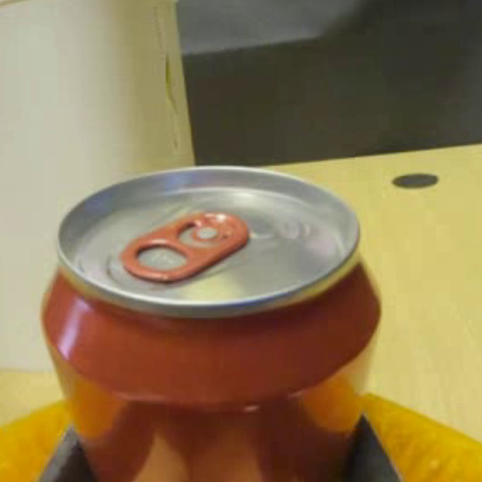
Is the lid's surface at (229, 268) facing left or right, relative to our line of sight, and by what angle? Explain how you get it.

Normal (right, down, forward): (-0.01, -0.82, -0.58)
Result: 2 degrees left.

